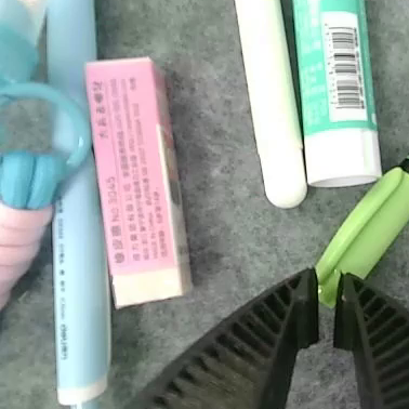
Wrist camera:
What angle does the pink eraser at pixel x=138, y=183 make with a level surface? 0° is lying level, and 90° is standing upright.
0 degrees
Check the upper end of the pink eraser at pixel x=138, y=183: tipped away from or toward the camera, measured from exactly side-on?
Away from the camera
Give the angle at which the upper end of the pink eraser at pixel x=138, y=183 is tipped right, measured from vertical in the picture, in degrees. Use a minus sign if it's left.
-8
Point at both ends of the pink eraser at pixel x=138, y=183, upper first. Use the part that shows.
x=120, y=59 and x=155, y=300
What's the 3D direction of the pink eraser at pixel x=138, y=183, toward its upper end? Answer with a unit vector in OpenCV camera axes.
x=-0.14, y=-0.98, z=0.10
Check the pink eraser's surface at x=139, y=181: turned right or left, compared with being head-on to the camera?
Left
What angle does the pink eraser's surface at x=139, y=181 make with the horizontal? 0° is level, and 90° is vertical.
1 degree
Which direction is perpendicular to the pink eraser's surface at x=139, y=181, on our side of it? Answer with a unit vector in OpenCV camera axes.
x=-0.14, y=-0.08, z=-0.99
